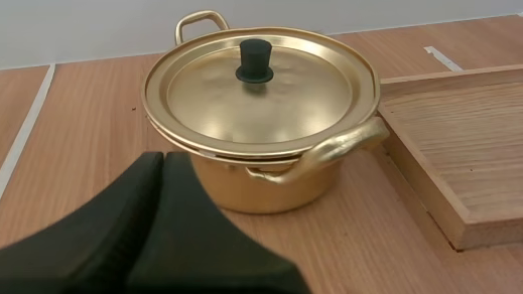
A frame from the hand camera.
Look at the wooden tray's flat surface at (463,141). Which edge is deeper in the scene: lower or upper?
upper
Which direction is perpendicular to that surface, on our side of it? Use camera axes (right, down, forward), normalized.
(0.01, -0.75, -0.67)
